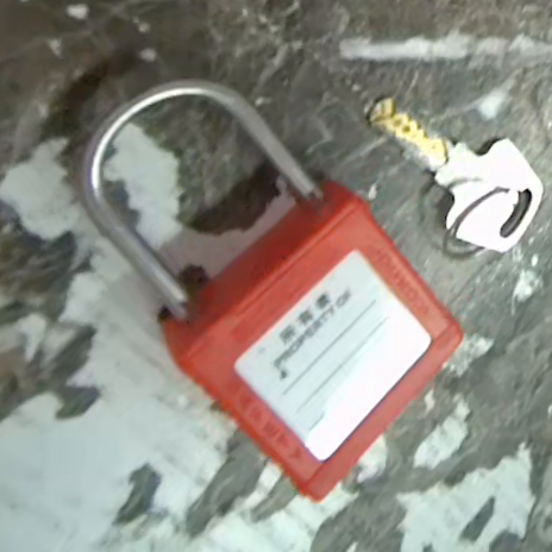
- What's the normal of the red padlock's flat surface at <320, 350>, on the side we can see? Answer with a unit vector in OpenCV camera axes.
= x=0.26, y=0.28, z=-0.92
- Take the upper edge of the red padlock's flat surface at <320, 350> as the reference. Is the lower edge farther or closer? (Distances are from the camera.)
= Farther
